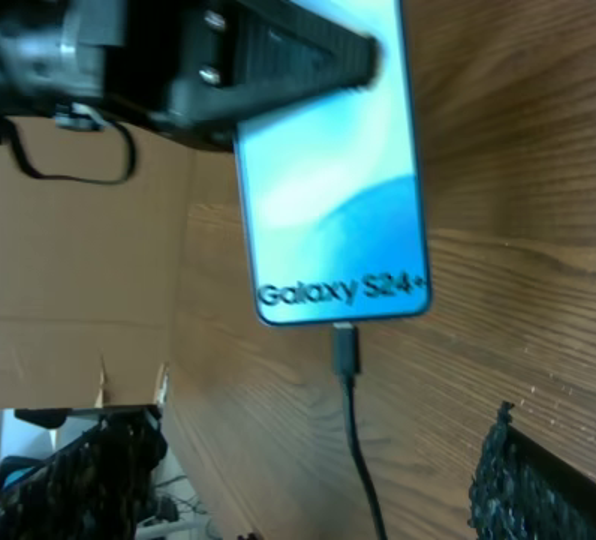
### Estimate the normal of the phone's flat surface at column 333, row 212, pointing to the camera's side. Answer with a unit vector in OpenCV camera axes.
[-0.34, 0.04, -0.94]

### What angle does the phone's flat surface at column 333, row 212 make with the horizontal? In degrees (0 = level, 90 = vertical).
40°.

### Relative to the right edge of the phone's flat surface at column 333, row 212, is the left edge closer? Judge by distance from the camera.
No.

